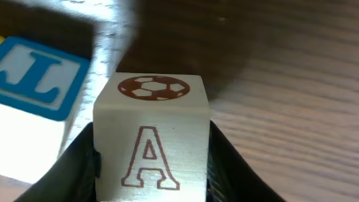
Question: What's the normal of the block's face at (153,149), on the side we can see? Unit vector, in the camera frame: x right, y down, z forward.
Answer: (0.07, 0.32, -0.94)

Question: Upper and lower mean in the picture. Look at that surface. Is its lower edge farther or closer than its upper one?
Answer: Farther.

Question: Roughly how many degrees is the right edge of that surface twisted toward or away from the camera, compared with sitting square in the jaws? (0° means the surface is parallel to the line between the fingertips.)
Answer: Toward the camera by 2 degrees.

